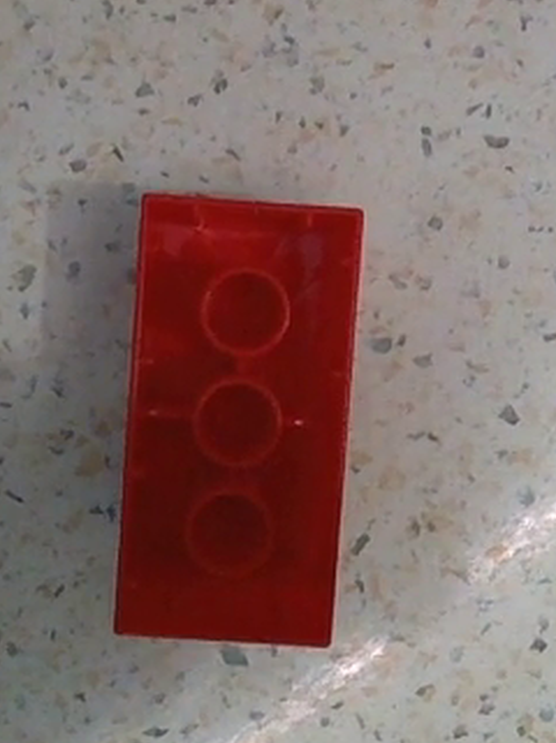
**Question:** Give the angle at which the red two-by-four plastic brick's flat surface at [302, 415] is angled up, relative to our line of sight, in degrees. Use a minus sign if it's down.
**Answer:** -5

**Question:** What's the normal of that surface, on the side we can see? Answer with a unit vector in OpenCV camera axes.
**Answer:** x=0.01, y=0.04, z=-1.00

